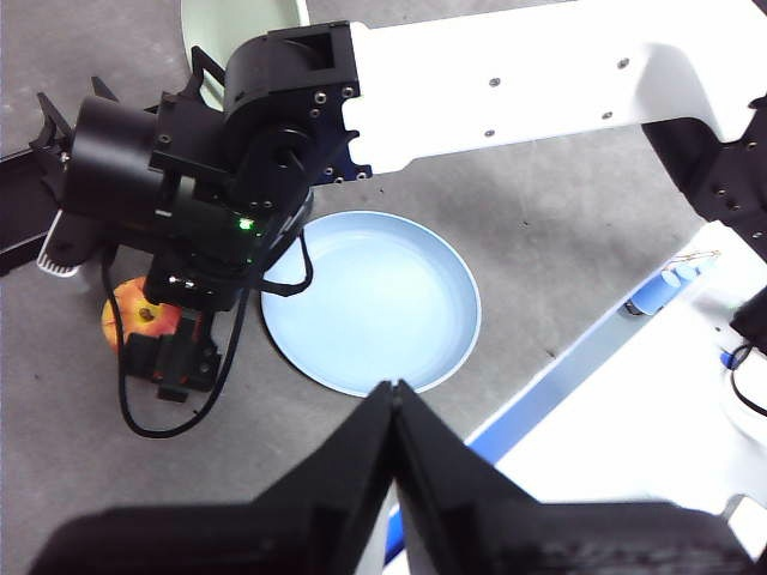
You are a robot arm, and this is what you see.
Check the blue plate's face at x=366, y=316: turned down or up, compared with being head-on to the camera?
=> up
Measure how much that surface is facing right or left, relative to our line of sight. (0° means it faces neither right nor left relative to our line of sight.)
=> right by 8 degrees
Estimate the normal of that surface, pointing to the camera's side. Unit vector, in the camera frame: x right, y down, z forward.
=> [0.15, -0.54, -0.83]
